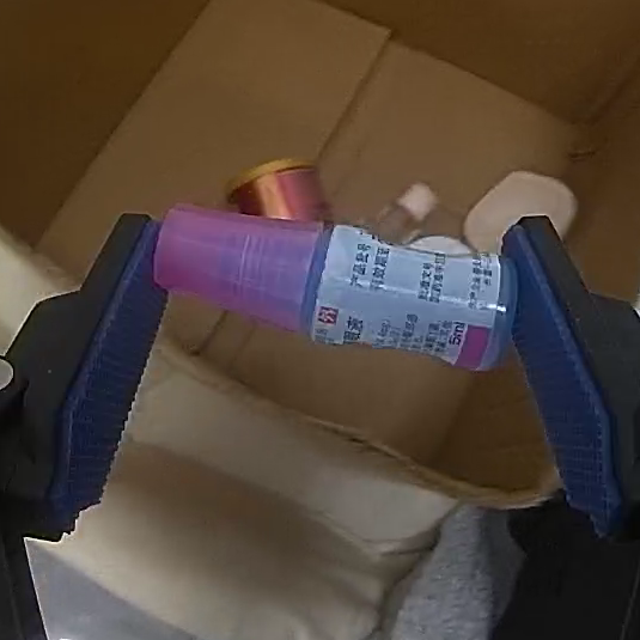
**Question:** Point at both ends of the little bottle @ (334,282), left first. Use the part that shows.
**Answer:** (158,233) and (512,321)

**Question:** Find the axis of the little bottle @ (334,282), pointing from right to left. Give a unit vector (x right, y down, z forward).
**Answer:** x=-0.94, y=-0.26, z=0.23

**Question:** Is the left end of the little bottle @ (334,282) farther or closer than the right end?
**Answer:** farther

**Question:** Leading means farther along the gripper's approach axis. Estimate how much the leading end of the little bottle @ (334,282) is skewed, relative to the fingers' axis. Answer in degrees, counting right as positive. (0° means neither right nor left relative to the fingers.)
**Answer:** -70

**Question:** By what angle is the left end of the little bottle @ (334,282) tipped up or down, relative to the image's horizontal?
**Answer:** 14° up

